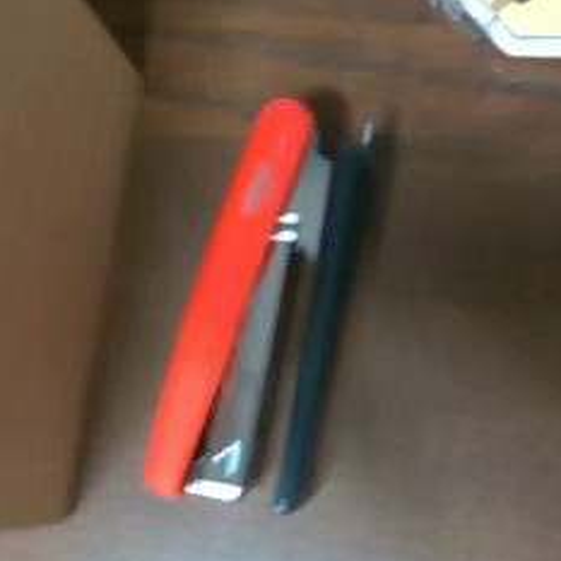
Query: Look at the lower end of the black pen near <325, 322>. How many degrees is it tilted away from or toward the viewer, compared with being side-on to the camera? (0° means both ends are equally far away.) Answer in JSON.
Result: {"direction": "toward", "degrees": 6}
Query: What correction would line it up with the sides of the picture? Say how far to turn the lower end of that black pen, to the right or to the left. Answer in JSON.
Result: {"turn": "right", "degrees": 11}
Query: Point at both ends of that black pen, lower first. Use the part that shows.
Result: <287, 514> and <364, 120>
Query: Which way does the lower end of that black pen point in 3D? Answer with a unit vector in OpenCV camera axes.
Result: [-0.18, 0.97, -0.14]
